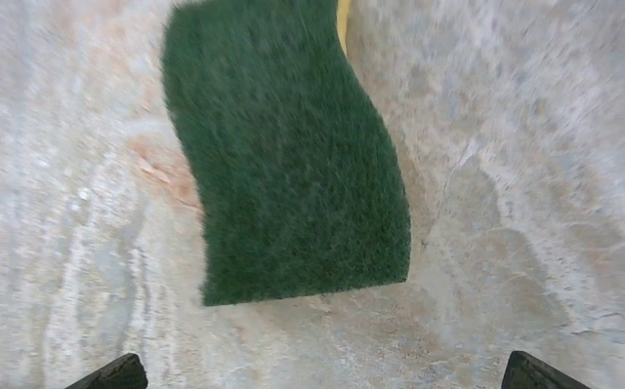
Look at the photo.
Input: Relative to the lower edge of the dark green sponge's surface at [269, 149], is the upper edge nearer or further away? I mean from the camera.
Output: Further away
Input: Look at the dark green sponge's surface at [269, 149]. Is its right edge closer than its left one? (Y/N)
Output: Y
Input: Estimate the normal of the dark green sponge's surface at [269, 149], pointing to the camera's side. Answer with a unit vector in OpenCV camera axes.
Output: x=-0.30, y=-0.19, z=-0.93
